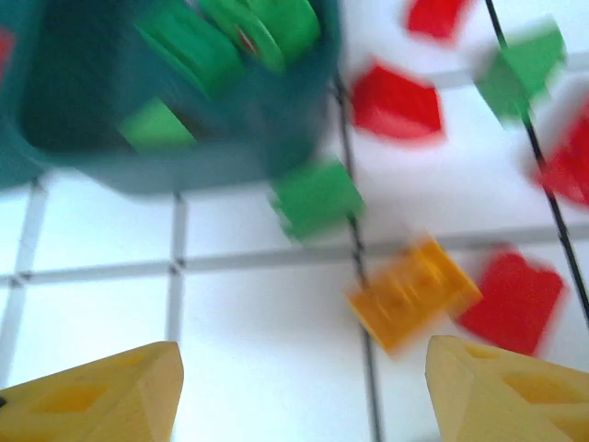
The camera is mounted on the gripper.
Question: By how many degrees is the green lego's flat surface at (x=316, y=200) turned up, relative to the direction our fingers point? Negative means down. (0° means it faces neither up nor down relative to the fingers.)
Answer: 44

